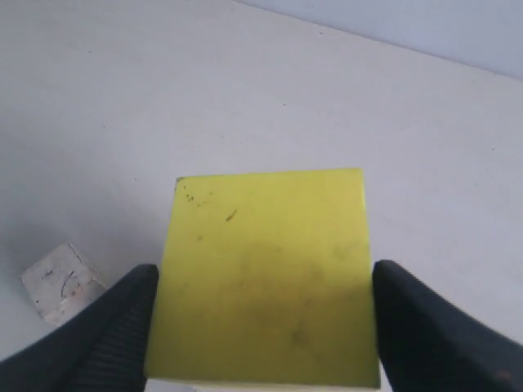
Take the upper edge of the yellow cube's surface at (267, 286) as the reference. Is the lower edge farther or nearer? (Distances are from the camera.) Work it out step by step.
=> Normal (right, down, forward): x=-0.20, y=-0.47, z=-0.86
Result: nearer
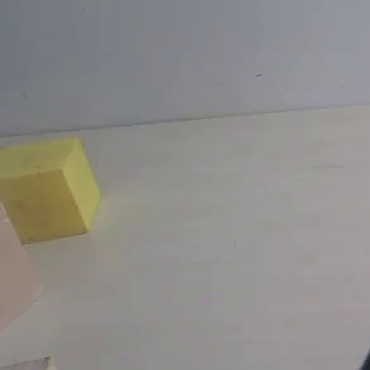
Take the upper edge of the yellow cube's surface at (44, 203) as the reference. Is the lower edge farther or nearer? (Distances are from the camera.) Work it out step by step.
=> Normal (right, down, forward): x=-0.10, y=0.47, z=-0.87
Result: farther
